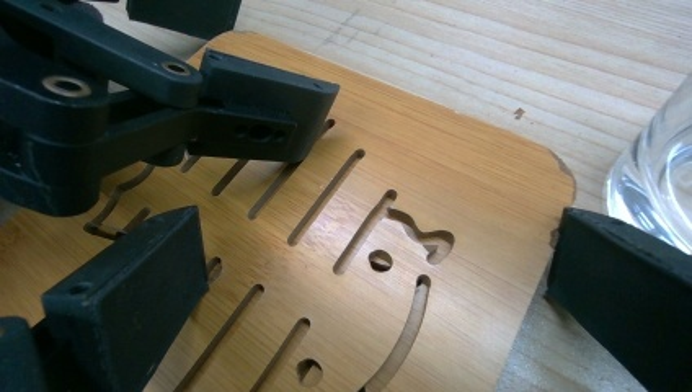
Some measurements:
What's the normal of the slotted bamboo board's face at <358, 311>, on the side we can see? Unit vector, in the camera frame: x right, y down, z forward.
[-0.11, -0.44, -0.89]

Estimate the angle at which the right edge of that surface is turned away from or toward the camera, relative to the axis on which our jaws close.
7° toward

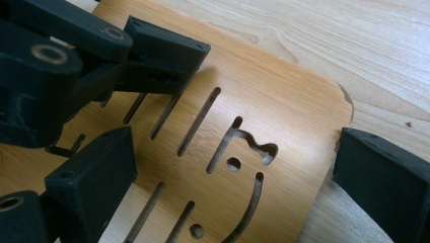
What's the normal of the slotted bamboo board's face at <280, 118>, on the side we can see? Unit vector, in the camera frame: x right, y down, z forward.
[-0.10, -0.25, -0.96]

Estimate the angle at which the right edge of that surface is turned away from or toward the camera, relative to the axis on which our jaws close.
6° toward

